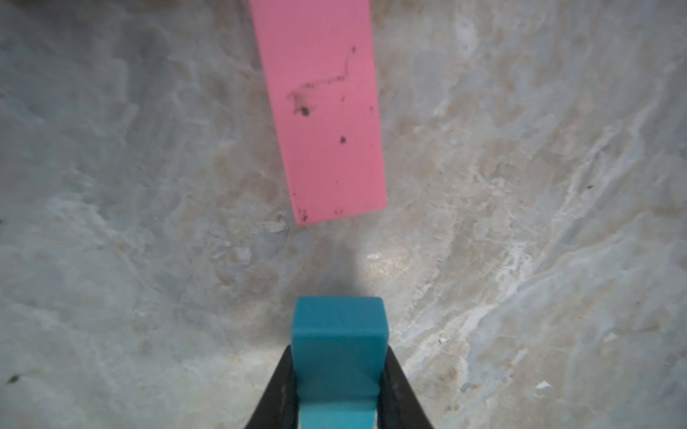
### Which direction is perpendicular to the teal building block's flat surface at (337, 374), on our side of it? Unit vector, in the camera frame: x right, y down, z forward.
(0.03, 0.32, -0.95)

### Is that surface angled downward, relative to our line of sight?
yes

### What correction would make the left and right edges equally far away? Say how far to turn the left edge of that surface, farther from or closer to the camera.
0°

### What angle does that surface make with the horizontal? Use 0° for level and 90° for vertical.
7°

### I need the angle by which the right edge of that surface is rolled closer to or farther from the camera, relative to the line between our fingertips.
0°

